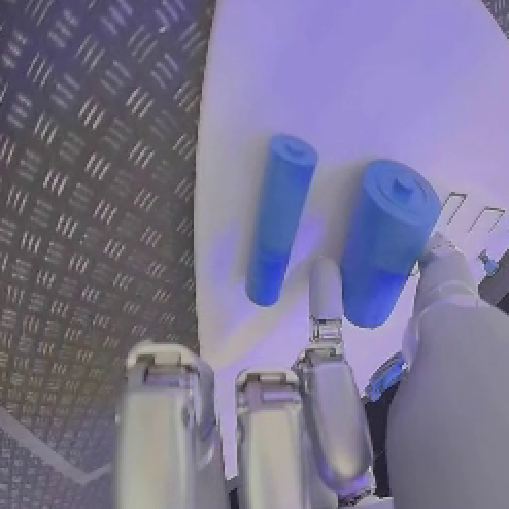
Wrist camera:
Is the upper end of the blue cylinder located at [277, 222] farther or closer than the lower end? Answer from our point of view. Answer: Closer
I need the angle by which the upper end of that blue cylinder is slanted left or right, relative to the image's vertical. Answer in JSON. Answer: {"direction": "right", "degrees": 13}
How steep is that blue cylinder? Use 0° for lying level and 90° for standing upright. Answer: 1 degree
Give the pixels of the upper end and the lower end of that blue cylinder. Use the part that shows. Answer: [299, 139] and [259, 305]
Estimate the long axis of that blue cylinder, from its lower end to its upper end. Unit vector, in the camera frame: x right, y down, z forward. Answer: (0.15, -0.74, -0.65)
